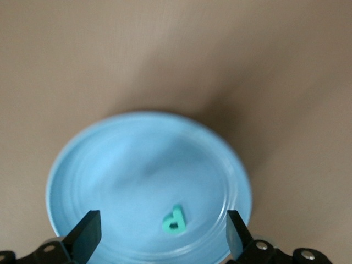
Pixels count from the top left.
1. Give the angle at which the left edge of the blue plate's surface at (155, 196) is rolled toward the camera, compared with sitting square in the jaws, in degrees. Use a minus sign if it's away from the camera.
0
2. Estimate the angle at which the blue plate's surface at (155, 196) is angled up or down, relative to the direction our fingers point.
12 degrees down
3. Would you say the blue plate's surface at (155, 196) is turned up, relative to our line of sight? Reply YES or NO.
NO
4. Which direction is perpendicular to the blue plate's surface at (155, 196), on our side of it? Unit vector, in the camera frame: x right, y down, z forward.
(0.00, 0.28, -0.96)
